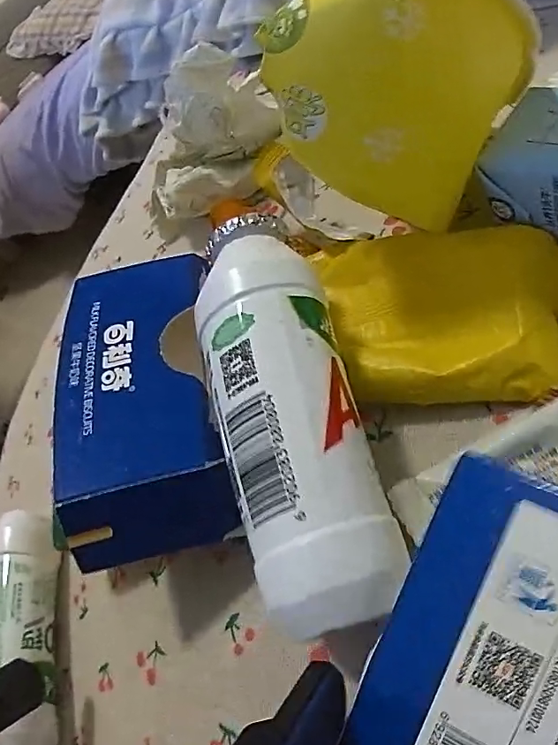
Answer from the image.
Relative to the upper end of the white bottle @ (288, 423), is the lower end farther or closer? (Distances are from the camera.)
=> closer
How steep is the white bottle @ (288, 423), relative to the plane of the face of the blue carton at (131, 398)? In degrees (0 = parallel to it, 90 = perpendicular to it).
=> 14°
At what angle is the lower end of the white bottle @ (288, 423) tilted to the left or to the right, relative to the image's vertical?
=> 15° right
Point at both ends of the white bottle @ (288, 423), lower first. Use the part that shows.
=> (353, 627) and (243, 216)
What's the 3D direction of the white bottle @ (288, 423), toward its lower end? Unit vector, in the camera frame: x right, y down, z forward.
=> (0.24, 0.89, -0.40)
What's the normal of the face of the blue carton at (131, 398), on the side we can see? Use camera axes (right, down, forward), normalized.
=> (0.03, -0.62, -0.78)
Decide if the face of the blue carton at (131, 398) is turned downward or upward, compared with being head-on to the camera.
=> up
